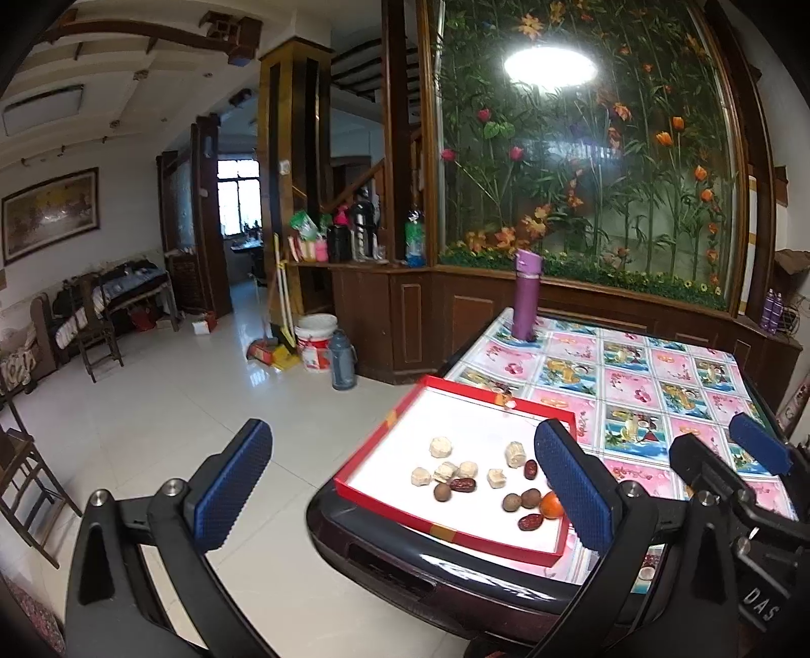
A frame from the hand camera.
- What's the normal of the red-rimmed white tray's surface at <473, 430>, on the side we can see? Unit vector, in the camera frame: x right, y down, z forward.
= x=0.02, y=-0.92, z=-0.39
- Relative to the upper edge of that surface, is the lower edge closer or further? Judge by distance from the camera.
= Closer
